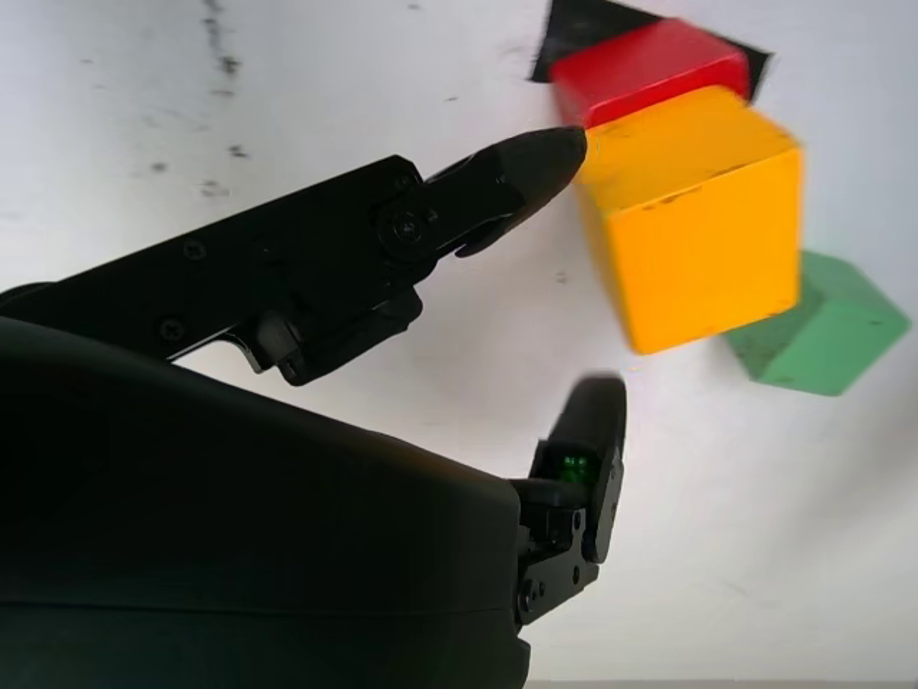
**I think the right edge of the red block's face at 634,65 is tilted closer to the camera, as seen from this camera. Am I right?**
yes

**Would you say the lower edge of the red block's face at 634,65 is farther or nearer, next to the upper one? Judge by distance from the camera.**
nearer

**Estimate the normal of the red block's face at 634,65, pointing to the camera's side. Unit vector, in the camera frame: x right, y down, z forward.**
(-0.34, -0.69, -0.64)

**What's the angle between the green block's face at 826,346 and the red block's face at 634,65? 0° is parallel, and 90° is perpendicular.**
90°

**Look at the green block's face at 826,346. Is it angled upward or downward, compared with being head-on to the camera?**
down

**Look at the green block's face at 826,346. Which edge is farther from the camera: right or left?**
right

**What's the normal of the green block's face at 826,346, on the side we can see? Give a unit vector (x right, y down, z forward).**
(0.08, 0.66, -0.75)

